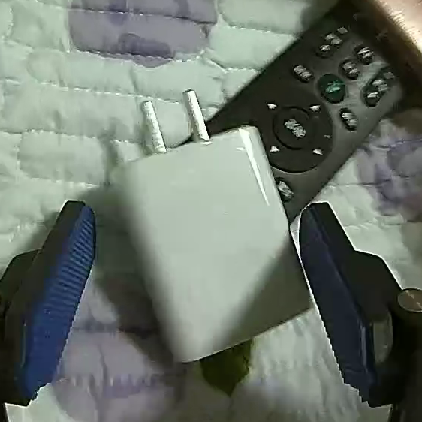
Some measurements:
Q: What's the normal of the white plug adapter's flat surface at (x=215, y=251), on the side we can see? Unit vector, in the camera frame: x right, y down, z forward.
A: x=0.13, y=-0.07, z=-0.99
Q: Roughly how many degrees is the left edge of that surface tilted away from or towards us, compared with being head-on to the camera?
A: towards by 8 deg
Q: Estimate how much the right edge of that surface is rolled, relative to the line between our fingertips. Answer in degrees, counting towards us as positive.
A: -5
